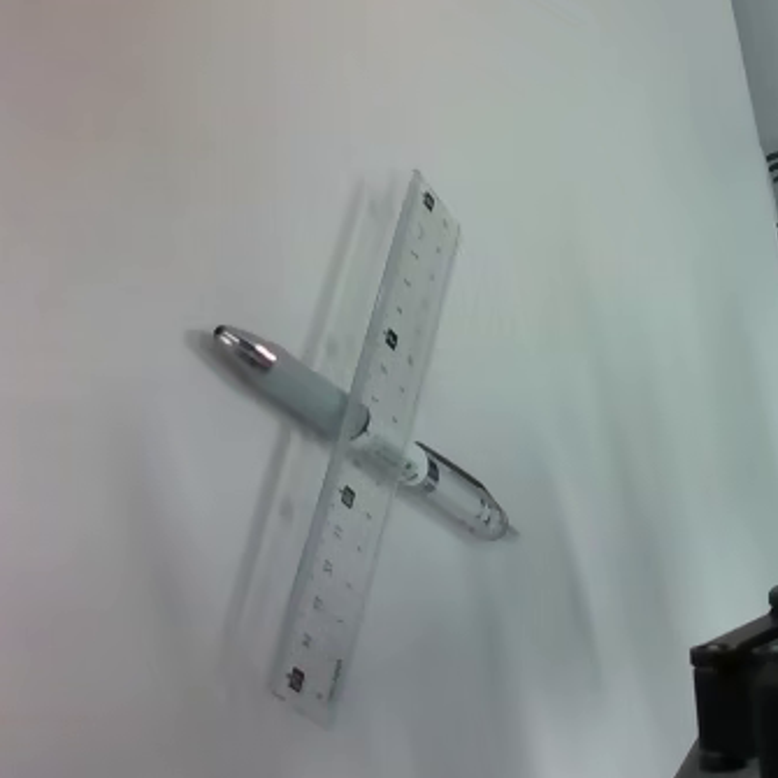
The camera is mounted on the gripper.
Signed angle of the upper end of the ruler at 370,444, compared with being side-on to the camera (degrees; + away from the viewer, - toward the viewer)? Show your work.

Ends: upper 442,181; lower 295,717
Axis, lower to upper (right, down, forward): (0.22, -0.83, 0.51)
Result: 29

